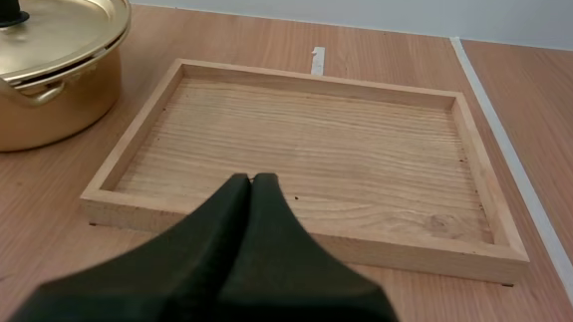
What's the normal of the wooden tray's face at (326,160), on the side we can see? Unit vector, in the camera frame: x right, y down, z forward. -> [0.05, -0.68, -0.74]
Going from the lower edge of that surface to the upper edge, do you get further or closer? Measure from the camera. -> further
